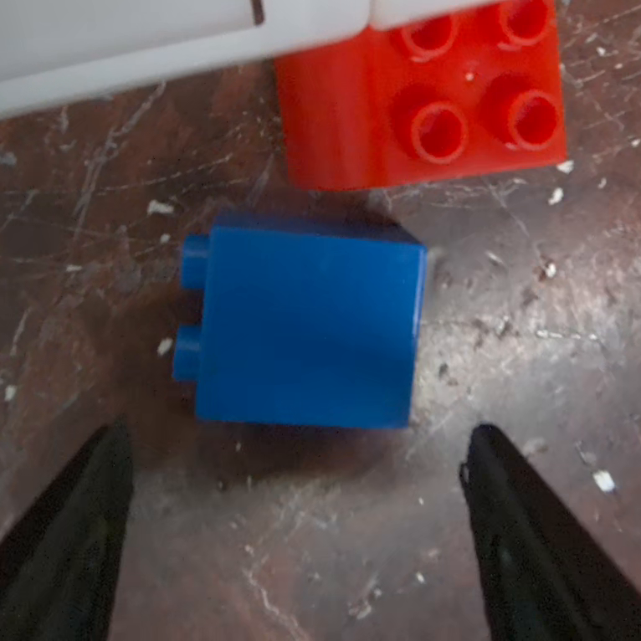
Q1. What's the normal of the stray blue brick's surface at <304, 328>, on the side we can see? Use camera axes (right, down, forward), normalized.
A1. x=0.11, y=0.34, z=-0.93

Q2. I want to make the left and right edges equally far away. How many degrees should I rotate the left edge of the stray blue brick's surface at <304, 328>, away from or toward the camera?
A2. turn it 5 degrees away from the camera

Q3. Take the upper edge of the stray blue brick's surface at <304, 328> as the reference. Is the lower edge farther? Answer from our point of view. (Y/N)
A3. Y

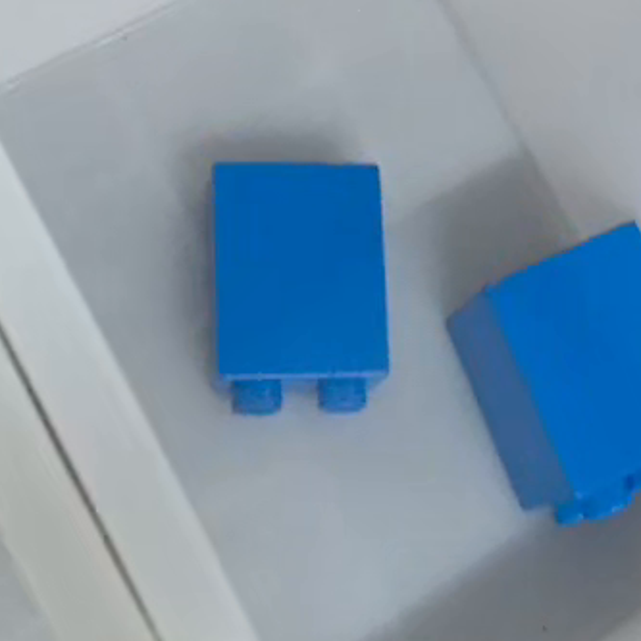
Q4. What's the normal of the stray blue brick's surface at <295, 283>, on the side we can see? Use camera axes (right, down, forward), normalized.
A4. x=0.16, y=-0.23, z=-0.96

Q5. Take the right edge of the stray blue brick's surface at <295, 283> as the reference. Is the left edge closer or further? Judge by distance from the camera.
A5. closer

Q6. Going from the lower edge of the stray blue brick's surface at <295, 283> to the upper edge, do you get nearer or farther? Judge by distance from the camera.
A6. farther

